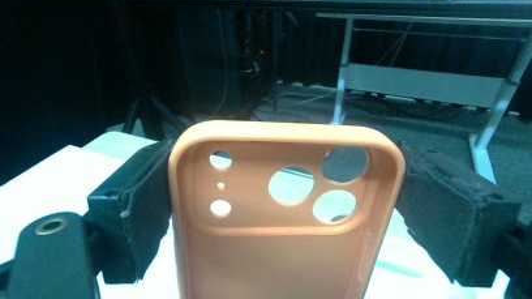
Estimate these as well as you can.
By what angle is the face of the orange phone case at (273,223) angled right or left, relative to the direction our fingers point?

right by 2°

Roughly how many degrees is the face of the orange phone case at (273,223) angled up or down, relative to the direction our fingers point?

down by 1°

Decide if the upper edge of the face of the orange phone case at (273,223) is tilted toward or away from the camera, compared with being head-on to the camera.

toward

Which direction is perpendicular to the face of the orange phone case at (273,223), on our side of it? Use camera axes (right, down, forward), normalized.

[0.08, 0.35, -0.93]

